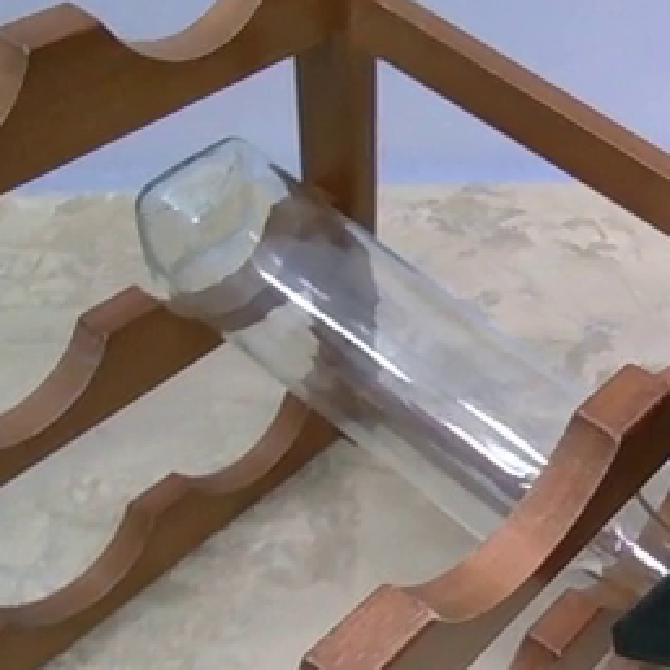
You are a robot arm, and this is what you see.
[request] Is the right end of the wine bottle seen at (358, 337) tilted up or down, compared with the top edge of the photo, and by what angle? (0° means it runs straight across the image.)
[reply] 37 degrees down.
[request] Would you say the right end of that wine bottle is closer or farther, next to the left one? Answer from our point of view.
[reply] Closer.
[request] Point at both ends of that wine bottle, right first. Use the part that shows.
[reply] (539, 475) and (151, 178)
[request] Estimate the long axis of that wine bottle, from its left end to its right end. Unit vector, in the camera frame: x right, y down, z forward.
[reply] x=0.66, y=0.52, z=-0.54
